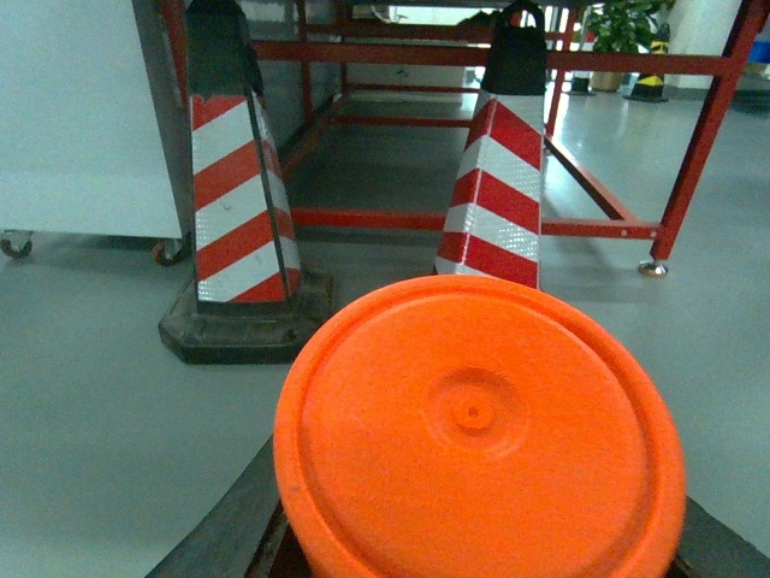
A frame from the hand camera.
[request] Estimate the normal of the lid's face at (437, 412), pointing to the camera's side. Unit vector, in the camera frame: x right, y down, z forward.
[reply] [0.00, -0.25, -0.97]
